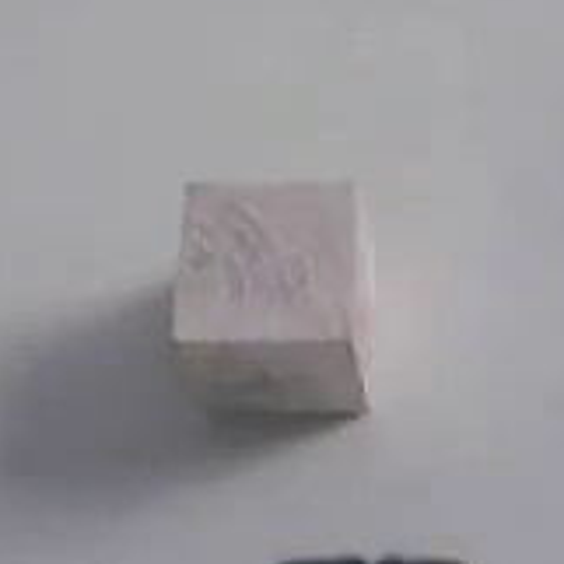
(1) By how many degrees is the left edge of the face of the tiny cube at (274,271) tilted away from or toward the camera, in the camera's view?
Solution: Away by 9 degrees.
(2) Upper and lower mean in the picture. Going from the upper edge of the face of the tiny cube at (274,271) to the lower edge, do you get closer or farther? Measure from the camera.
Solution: Closer.
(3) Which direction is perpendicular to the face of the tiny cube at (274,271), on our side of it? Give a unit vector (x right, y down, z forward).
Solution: [-0.14, -0.44, -0.89]
